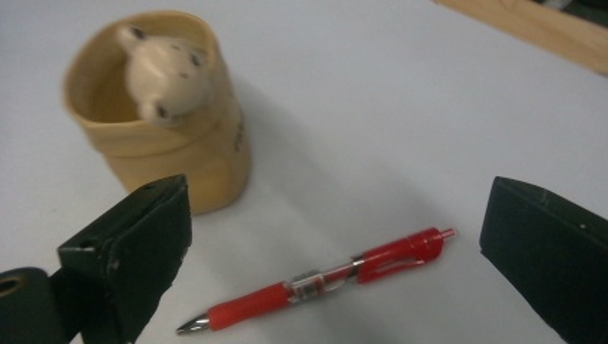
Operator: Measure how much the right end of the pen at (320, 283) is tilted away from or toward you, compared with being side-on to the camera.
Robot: Away from me by 6 degrees.
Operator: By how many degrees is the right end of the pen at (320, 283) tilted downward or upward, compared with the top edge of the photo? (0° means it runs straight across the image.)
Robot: Upward by 18 degrees.
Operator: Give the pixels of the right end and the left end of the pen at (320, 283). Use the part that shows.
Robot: (457, 237) and (176, 330)
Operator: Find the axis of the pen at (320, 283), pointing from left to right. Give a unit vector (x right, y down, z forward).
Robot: x=0.95, y=-0.26, z=0.14
